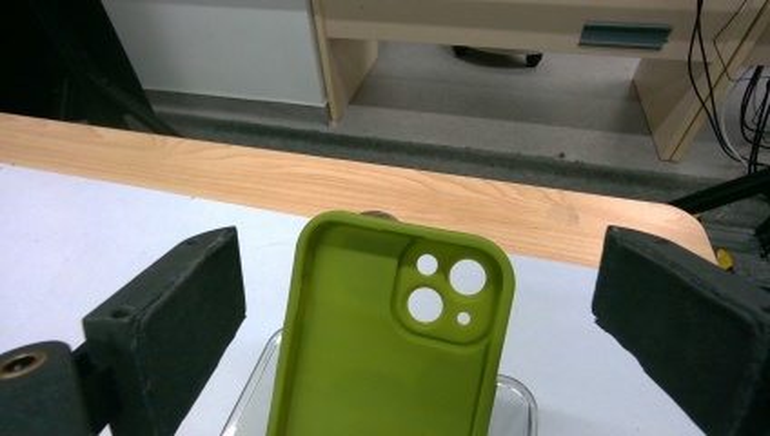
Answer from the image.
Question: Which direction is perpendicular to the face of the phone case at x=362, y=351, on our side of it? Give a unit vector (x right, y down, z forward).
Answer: (-0.17, -0.03, -0.99)

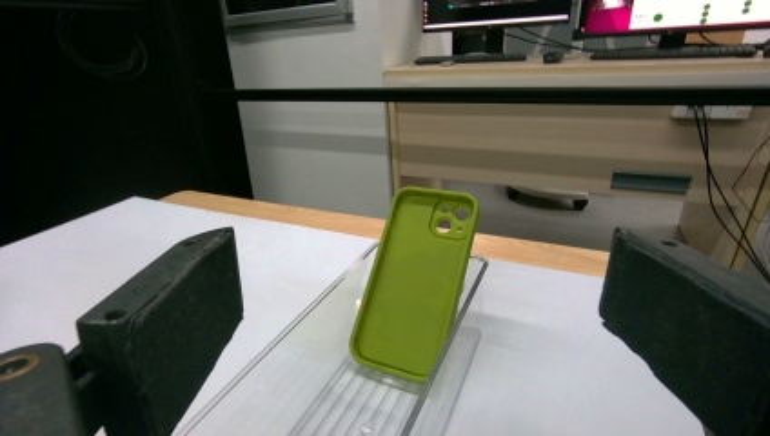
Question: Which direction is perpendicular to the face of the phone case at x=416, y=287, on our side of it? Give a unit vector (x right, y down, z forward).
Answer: (-0.30, -0.40, -0.87)

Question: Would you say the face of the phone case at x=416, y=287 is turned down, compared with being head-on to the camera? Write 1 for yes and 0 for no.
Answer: 0

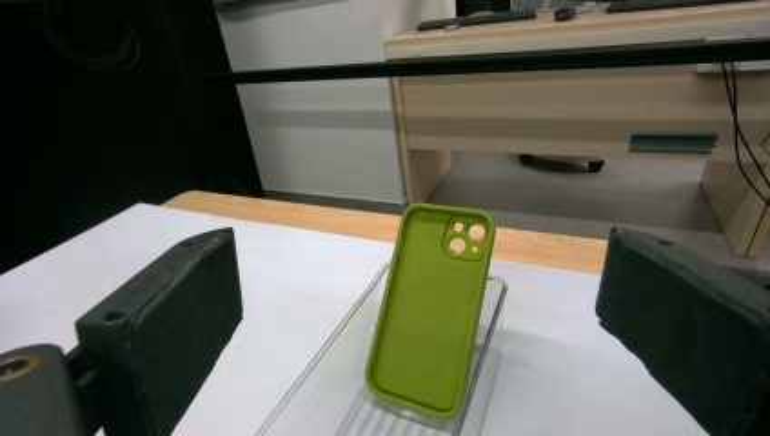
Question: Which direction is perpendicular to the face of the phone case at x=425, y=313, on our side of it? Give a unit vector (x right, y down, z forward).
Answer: (-0.35, -0.30, -0.89)

